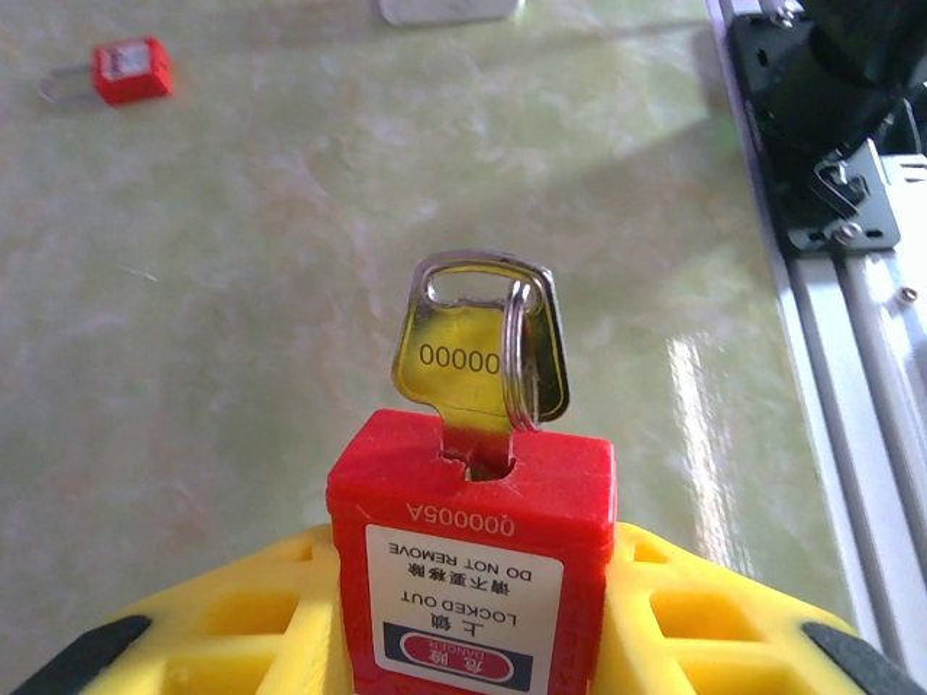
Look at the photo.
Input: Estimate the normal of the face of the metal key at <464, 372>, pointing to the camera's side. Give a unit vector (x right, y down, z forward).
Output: x=-0.32, y=0.12, z=-0.94
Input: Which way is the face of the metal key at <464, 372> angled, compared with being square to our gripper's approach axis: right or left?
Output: left
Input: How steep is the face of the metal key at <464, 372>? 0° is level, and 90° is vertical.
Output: 31°
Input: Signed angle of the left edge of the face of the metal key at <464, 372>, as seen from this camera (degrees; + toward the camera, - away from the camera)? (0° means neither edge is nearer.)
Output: -19
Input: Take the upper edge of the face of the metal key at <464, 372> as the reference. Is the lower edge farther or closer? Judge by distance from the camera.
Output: farther
